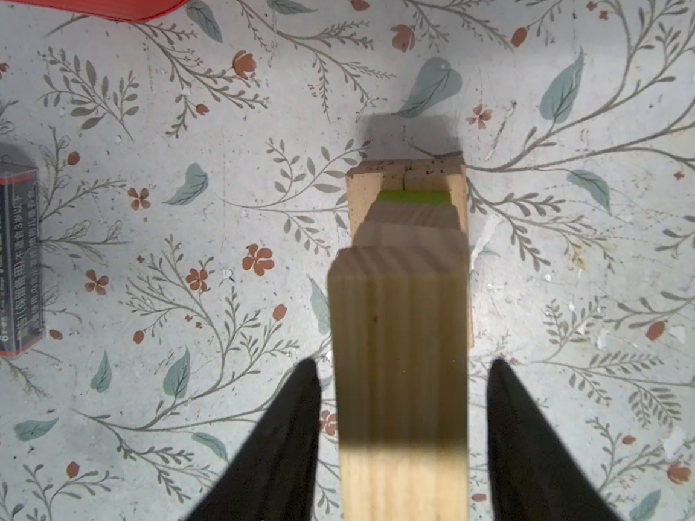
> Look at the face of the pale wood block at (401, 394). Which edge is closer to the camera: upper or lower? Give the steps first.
Normal (right, down, forward): [-0.19, 0.39, -0.90]
Result: the upper edge
